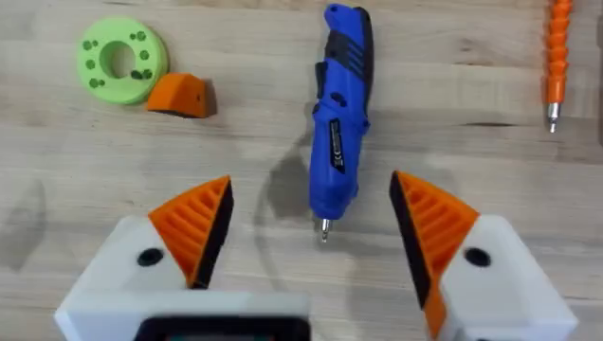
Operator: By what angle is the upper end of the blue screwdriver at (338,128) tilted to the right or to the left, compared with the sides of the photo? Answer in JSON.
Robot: {"direction": "right", "degrees": 7}
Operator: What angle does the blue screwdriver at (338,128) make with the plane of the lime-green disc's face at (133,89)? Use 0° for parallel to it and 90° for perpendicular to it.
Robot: 3 degrees
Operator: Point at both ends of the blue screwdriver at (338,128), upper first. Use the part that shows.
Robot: (353,5) and (324,241)
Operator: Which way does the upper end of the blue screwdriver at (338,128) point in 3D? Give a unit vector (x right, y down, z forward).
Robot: [0.12, -0.99, -0.03]
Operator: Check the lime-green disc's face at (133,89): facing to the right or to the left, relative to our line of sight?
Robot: left
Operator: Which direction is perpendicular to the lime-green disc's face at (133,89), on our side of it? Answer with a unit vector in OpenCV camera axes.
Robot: [-0.07, 0.07, -0.99]
